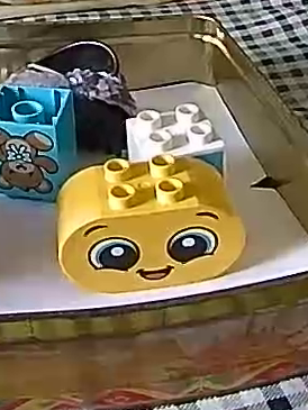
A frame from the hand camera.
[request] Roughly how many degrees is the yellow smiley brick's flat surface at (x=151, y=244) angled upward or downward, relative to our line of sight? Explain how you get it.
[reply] Normal (right, down, forward): (0.13, 0.60, -0.79)
Result: 40° down.
